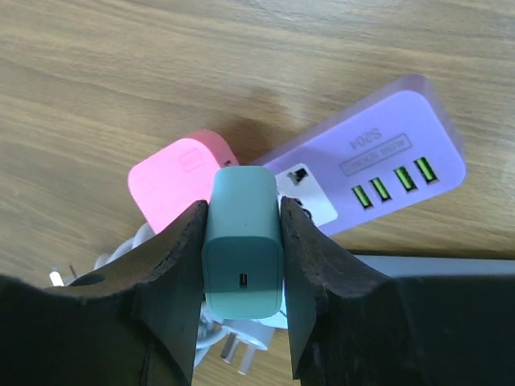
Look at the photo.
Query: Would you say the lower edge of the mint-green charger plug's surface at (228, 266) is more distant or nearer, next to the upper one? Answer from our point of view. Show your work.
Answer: Normal (right, down, forward): (0.00, 0.50, -0.87)
Result: more distant
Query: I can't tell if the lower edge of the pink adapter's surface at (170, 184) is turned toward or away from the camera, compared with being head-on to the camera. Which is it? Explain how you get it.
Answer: Normal (right, down, forward): (-0.35, 0.35, -0.87)
Result: away from the camera
